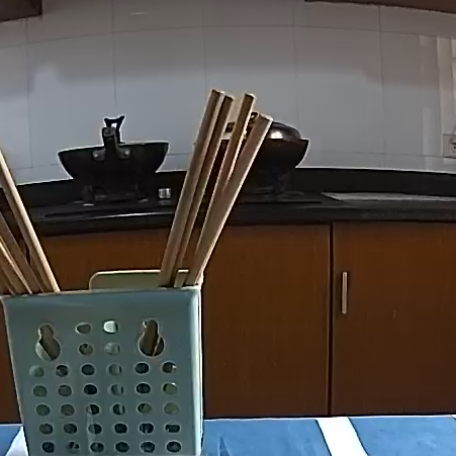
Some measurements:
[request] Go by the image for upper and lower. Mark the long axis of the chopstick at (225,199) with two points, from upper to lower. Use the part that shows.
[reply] (263,113) and (189,286)
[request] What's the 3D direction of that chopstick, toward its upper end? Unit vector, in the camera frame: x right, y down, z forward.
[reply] x=0.37, y=-0.86, z=-0.36
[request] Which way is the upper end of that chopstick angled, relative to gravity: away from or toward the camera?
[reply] Toward.
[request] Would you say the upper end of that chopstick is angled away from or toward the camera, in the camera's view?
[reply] Toward.
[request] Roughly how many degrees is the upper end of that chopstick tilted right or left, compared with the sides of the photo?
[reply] 23 degrees right.
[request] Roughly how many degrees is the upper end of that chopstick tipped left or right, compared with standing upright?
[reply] 23 degrees right.
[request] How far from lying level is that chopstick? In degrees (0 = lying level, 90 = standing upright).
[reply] 61 degrees.
